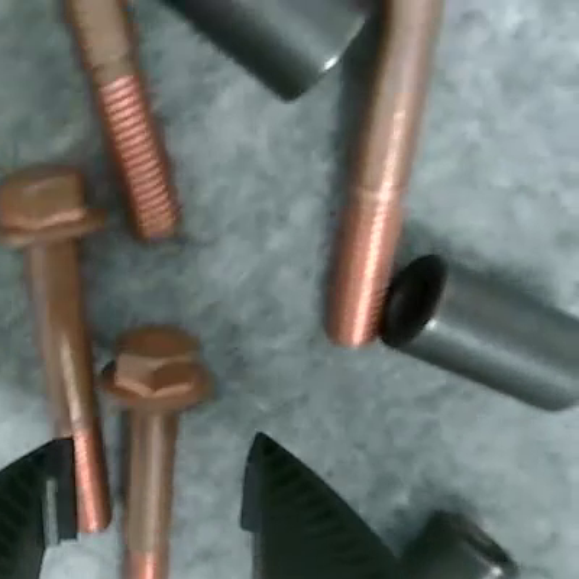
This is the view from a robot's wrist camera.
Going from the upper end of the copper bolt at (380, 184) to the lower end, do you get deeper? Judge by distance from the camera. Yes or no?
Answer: Yes.
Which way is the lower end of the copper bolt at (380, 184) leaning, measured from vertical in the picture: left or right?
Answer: Left.
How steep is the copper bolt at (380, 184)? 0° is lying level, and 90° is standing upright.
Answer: 4°.
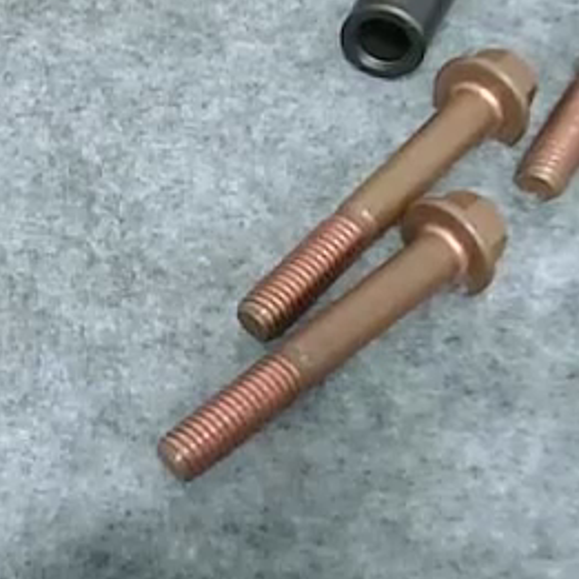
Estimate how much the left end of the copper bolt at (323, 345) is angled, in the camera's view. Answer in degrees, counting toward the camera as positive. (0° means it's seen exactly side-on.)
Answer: 24
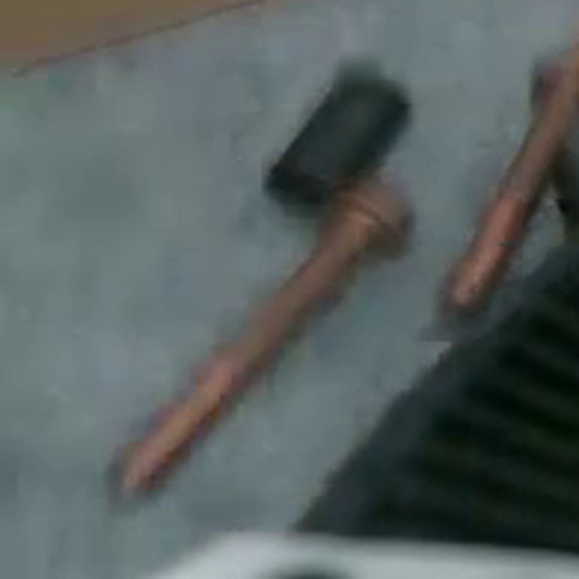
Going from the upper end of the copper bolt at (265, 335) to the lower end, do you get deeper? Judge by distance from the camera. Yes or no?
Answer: No.
